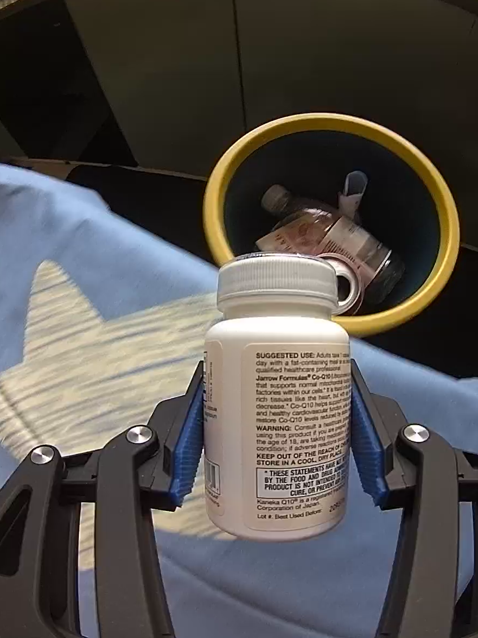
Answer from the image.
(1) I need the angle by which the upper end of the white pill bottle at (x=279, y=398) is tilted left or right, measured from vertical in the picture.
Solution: 0 degrees
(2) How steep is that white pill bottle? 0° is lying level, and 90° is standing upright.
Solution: 1 degree
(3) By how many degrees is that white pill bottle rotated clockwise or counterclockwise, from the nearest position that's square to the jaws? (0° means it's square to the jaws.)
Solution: 0 degrees
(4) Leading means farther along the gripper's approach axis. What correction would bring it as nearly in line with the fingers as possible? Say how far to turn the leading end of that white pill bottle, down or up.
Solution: turn it 55 degrees down
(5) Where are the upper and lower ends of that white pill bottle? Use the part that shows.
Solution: (x=279, y=253) and (x=278, y=541)
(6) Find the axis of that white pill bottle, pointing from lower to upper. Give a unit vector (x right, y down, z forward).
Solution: (0.03, -0.97, 0.25)
